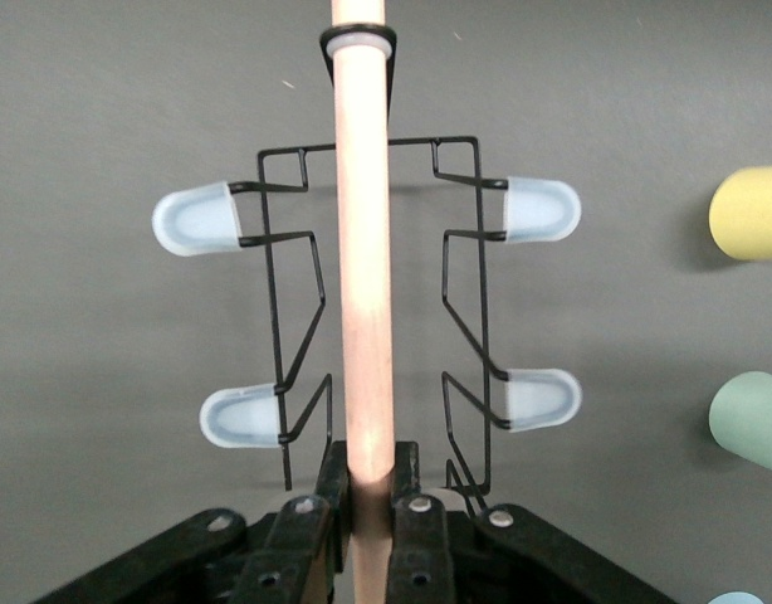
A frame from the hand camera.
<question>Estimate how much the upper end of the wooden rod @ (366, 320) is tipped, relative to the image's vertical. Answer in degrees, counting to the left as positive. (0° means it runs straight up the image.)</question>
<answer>2</answer>
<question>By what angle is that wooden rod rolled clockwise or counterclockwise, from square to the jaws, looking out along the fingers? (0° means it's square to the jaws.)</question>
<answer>0°</answer>
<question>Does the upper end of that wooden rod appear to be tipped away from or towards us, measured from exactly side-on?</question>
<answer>towards</answer>
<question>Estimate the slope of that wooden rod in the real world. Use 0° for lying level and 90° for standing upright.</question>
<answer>1°</answer>
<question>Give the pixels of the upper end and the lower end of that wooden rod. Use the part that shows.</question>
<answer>(358, 45) and (374, 603)</answer>
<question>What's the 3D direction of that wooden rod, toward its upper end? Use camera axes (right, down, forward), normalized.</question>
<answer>[-0.02, -0.99, -0.12]</answer>
